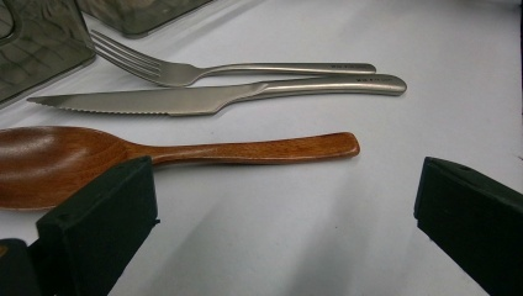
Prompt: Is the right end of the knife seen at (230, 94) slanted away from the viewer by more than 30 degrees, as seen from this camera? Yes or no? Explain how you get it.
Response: Ends: right (406, 78); left (30, 113)
Axis, left to right (right, down, forward): [0.95, -0.14, 0.26]
Result: No.

